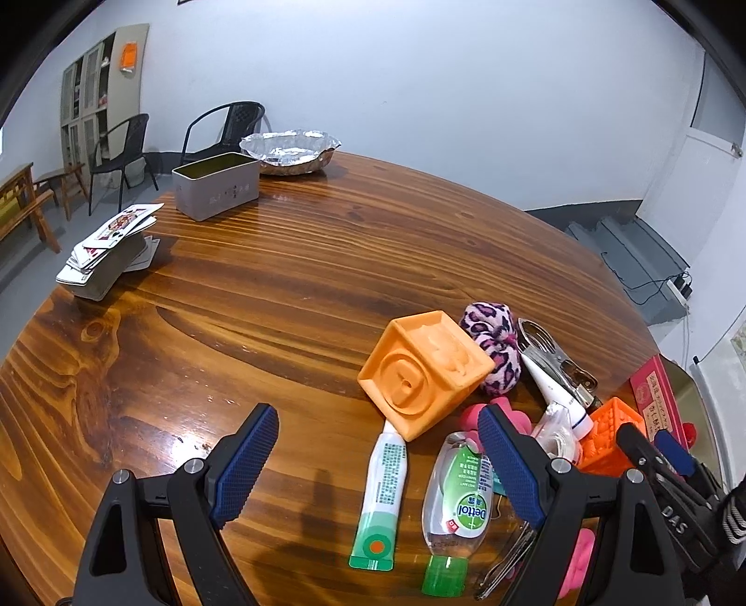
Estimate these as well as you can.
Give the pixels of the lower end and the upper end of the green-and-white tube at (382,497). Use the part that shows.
(368,570) and (395,422)
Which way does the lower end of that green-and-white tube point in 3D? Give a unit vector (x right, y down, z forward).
x=-0.18, y=0.69, z=-0.70
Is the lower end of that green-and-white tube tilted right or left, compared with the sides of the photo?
left
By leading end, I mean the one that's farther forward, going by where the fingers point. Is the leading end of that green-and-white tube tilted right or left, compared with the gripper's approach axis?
right
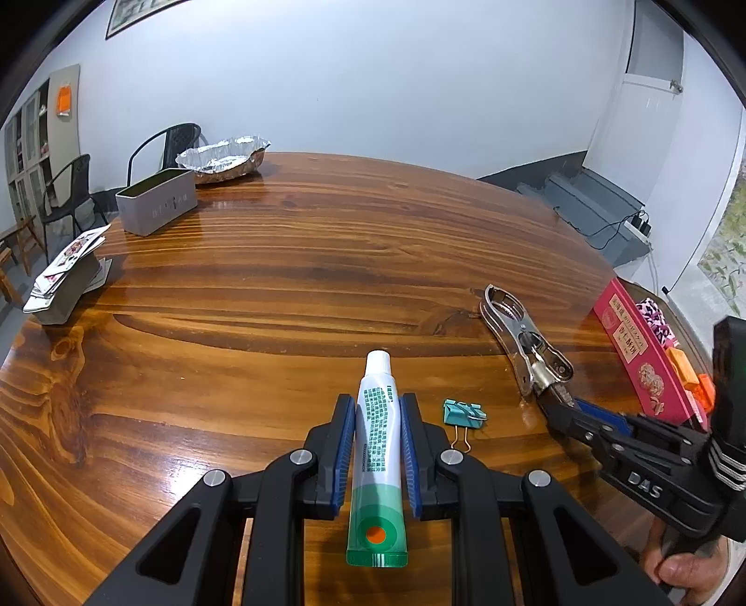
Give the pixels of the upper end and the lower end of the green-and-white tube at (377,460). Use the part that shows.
(377,350) and (378,567)
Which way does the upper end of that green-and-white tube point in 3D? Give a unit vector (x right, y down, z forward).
x=0.01, y=-0.57, z=0.82
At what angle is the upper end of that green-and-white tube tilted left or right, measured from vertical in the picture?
0 degrees
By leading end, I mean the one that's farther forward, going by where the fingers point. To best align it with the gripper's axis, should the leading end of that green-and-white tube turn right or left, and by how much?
0 degrees
